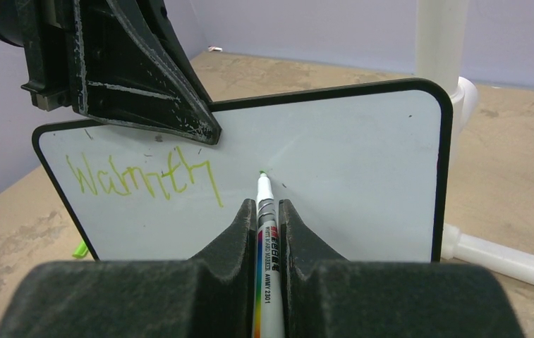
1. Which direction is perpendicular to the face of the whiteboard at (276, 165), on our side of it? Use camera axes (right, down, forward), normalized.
[-0.25, 0.45, -0.86]
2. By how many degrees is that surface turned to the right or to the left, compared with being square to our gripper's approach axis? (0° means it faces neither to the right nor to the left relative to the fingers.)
left by 14°
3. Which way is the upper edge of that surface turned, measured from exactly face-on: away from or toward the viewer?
toward
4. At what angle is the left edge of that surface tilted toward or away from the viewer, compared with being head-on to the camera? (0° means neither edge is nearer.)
away by 14°
